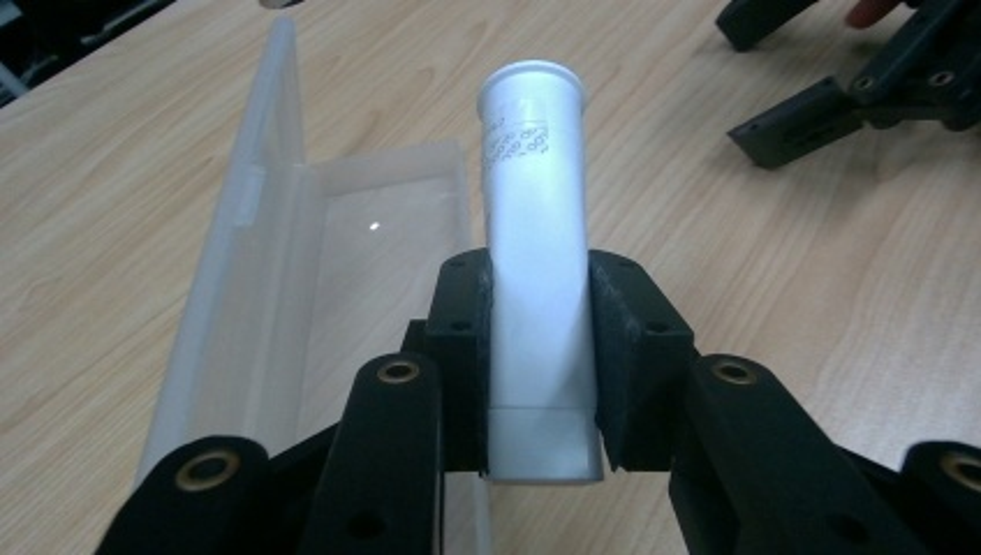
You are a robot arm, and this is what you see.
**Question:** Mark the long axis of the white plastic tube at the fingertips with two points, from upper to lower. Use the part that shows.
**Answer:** (532, 61) and (540, 482)

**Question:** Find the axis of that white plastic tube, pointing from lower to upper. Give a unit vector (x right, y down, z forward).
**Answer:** [0.01, -0.95, 0.32]

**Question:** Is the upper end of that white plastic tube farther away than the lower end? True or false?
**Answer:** true

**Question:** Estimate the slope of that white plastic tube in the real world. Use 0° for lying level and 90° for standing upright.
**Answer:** 14°

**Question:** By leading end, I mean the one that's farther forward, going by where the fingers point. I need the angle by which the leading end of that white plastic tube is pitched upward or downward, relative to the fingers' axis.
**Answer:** up by 54°

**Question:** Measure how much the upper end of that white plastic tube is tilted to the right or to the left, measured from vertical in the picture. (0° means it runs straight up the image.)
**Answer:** left by 1°

